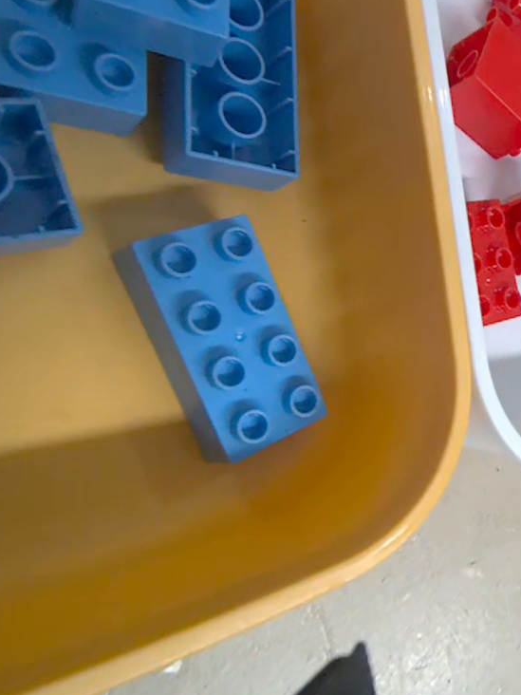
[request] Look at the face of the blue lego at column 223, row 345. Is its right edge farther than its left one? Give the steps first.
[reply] Normal (right, down, forward): [0.34, -0.07, -0.94]
Result: yes
